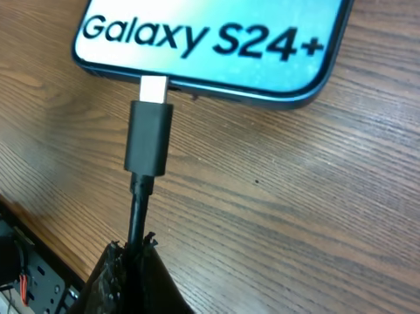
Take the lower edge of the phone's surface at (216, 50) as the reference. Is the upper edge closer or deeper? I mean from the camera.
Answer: deeper
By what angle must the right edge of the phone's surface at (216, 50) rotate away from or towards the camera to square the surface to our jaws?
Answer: turn it away from the camera by 23°
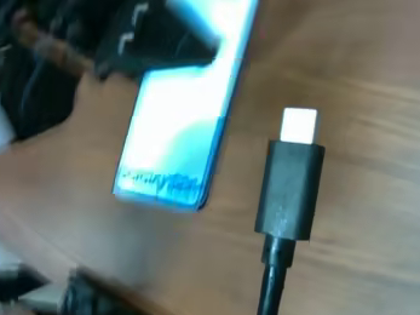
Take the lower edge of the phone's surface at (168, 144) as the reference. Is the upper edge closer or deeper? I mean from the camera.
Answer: deeper
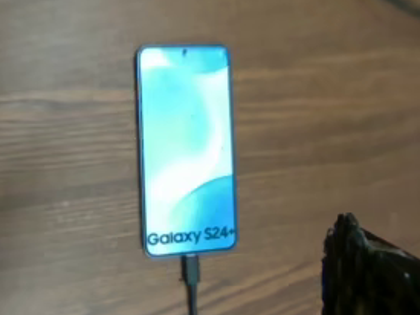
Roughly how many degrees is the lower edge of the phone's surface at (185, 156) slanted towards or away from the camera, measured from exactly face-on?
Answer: away by 7°
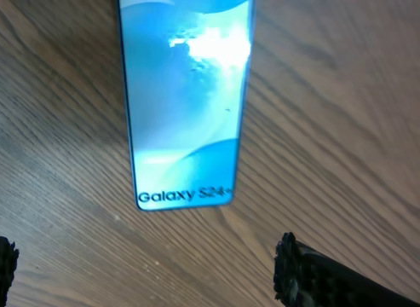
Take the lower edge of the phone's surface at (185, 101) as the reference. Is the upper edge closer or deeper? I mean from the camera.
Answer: closer
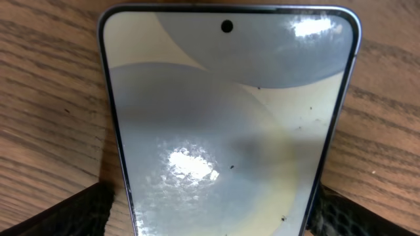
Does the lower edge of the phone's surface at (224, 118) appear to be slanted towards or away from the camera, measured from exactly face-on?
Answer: away
